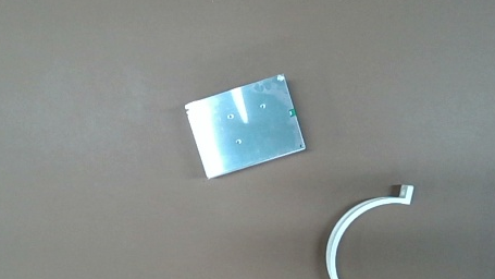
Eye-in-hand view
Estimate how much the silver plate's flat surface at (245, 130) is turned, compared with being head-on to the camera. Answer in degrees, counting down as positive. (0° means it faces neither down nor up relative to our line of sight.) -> 0
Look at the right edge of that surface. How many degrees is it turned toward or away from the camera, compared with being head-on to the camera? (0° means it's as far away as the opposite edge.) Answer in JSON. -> {"direction": "away", "degrees": 2}
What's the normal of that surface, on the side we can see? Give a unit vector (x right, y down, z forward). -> x=0.04, y=0.02, z=-1.00
